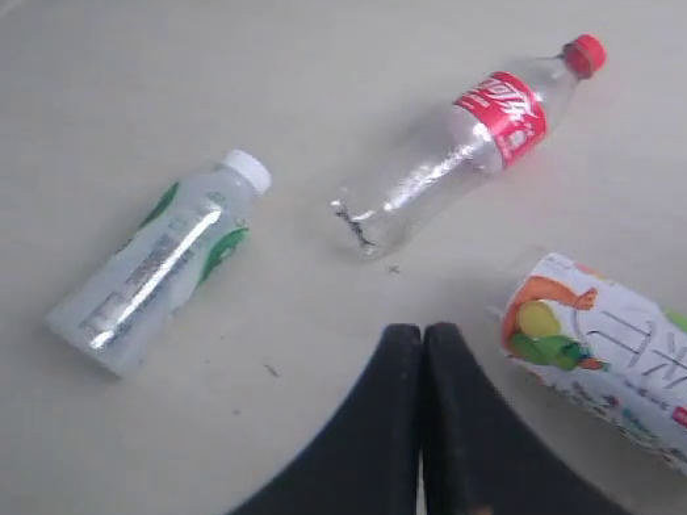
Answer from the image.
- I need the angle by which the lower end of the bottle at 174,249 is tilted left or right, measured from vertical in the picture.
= 40 degrees left
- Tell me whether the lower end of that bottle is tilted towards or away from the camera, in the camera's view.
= Towards the camera
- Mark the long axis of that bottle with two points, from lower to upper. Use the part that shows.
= 87,354 and 252,156
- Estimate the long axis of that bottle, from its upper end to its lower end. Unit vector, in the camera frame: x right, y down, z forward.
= (-0.53, 0.79, -0.32)
